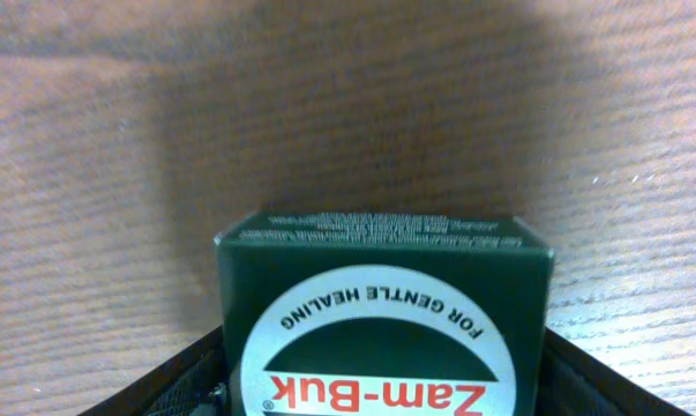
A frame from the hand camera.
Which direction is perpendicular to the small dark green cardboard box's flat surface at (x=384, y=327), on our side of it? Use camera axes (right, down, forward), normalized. [-0.10, 0.20, -0.97]
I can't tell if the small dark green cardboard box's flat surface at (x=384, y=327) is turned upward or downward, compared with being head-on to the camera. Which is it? Downward
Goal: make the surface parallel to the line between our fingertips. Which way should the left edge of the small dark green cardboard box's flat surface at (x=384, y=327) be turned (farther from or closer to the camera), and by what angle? Turn it closer to the camera by 2°
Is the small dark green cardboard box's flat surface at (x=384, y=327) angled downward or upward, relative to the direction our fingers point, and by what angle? Upward by 14°
